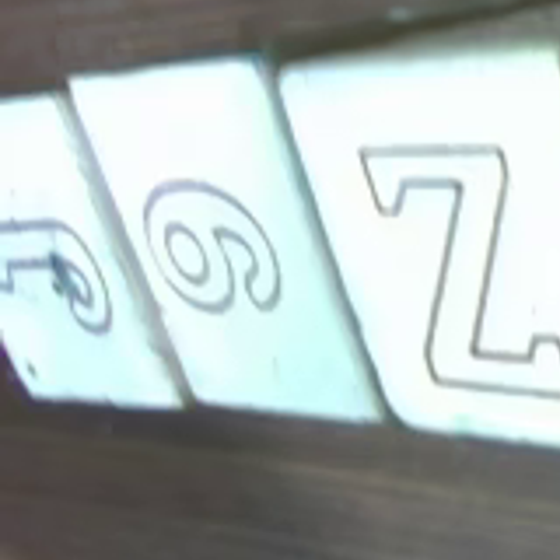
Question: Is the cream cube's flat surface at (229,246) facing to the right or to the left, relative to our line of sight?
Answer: Left.

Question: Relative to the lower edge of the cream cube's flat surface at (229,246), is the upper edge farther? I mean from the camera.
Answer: No.

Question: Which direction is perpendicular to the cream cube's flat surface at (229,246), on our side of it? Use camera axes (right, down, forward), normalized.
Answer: (-0.82, 0.36, -0.44)

